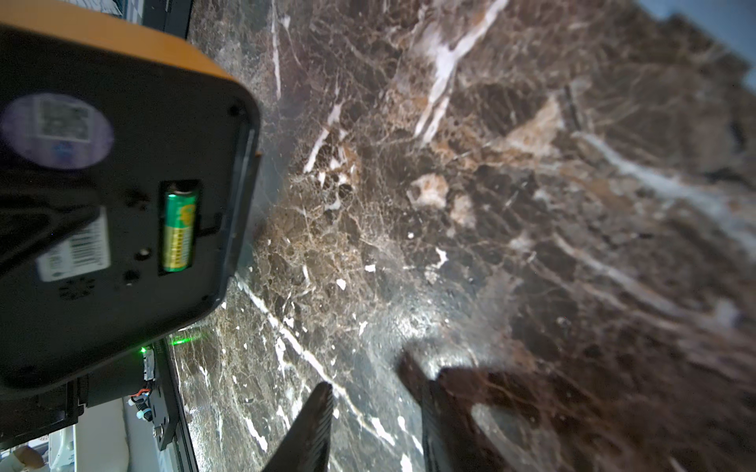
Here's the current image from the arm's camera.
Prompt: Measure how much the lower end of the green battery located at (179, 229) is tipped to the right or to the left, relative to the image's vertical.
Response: left by 6°

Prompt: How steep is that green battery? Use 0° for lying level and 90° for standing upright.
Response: 5°

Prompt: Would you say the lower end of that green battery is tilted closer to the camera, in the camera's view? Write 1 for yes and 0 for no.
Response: 0

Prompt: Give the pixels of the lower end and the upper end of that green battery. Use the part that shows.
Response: (174, 272) and (183, 186)

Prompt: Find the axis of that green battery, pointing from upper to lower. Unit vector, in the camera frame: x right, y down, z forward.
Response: [-0.45, 0.76, 0.47]

